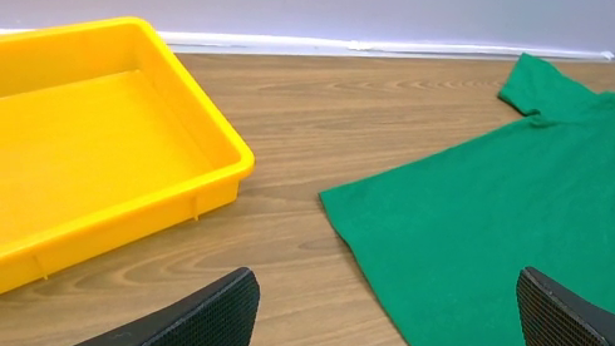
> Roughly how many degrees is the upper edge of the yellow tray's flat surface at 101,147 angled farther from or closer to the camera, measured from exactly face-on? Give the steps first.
Normal (right, down, forward): [0.13, -0.66, -0.74]
Result: farther by 44 degrees
